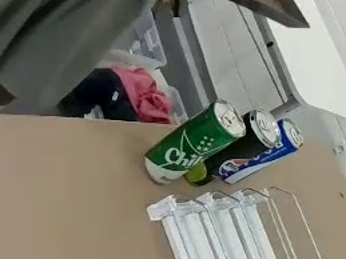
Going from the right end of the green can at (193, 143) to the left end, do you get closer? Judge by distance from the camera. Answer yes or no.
no

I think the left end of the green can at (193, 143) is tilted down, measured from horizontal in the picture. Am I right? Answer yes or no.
yes

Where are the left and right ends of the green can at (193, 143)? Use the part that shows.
(149, 174) and (237, 112)

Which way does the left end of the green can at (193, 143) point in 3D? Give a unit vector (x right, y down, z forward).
x=-0.68, y=0.50, z=0.53

